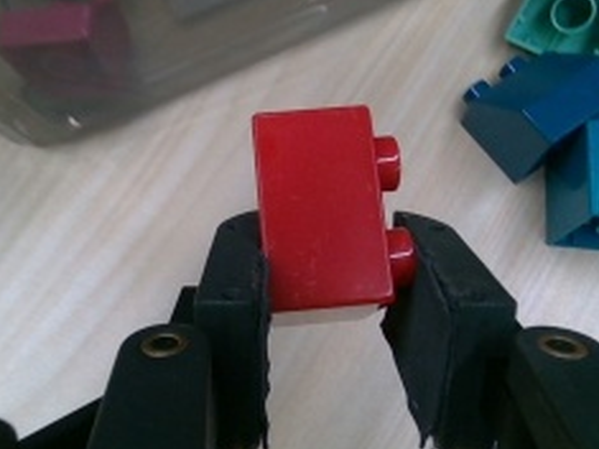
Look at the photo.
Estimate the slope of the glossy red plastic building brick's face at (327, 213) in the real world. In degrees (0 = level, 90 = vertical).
4°
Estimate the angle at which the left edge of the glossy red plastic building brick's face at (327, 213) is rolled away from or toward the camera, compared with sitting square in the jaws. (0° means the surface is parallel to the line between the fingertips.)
Away from the camera by 2°
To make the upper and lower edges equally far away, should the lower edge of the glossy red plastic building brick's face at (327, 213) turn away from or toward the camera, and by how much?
Turn it away from the camera by 16°
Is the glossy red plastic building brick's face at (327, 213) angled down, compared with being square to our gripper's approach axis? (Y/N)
N
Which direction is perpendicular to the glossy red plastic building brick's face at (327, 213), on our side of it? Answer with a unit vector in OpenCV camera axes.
[-0.01, -0.25, -0.97]
